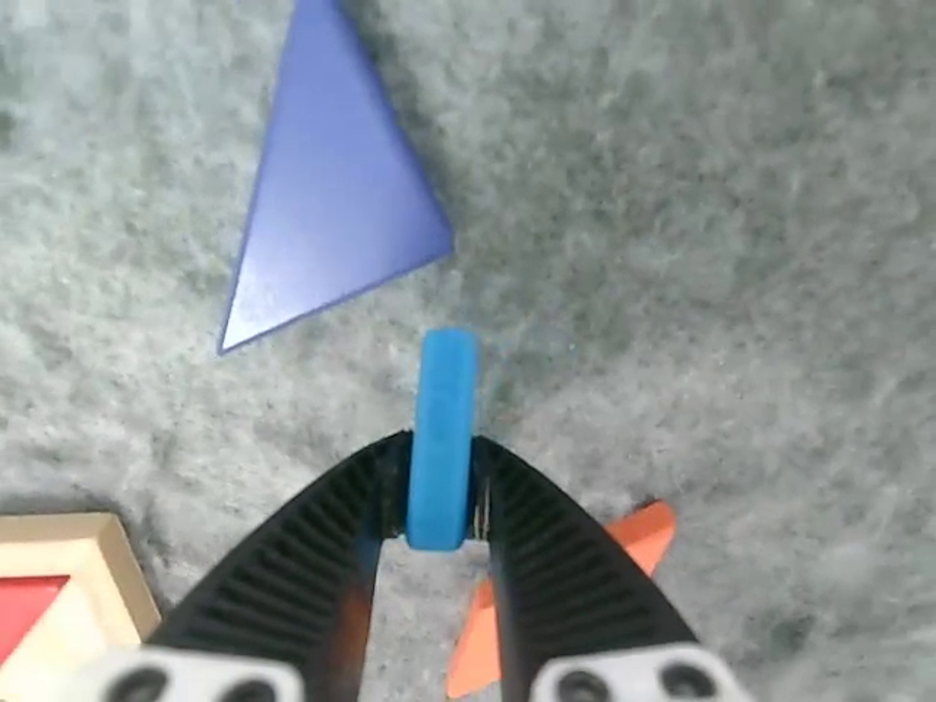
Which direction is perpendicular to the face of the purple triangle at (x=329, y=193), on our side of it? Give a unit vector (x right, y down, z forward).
(-0.04, 0.42, -0.91)
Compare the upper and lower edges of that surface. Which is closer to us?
Upper.
